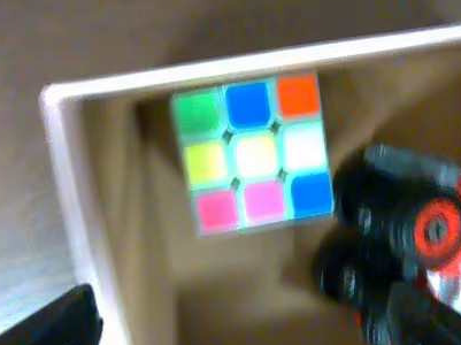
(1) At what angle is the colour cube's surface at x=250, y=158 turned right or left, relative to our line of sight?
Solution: Right by 3°
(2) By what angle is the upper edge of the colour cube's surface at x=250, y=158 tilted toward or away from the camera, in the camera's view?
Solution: Toward the camera by 6°
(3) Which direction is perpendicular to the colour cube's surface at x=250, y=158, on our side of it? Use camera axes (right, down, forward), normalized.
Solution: [0.00, 0.15, -0.99]
